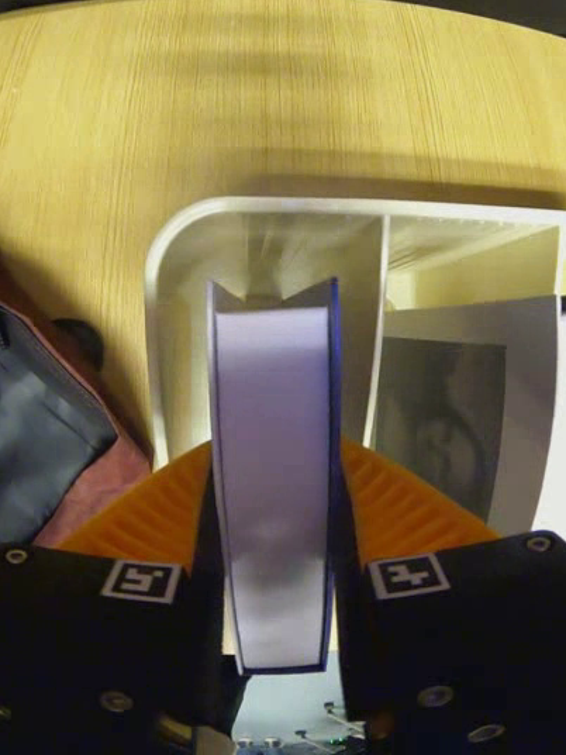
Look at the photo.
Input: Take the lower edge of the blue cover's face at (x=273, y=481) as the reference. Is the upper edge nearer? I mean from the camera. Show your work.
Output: Normal (right, down, forward): [0.08, 0.12, -0.99]
Result: Yes.
